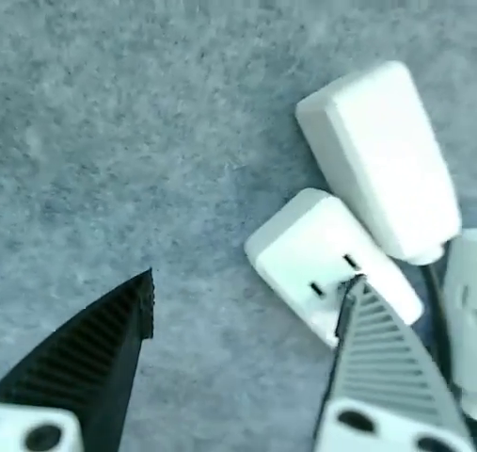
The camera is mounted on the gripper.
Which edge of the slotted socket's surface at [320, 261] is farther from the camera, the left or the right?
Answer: the right edge
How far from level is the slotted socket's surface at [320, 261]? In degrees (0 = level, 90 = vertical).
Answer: 2°
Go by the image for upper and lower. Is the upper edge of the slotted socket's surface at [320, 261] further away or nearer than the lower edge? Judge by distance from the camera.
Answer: nearer
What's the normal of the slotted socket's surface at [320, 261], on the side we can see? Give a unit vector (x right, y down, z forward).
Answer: x=0.11, y=0.24, z=-0.96
